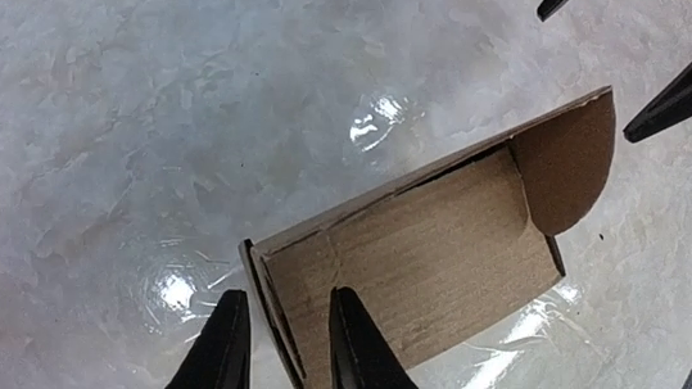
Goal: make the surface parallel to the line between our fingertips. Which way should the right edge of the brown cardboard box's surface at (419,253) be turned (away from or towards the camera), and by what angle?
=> turn it 4° towards the camera
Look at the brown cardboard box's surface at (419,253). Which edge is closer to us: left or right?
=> left
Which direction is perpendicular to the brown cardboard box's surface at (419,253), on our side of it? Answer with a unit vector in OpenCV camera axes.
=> x=0.20, y=-0.12, z=-0.97
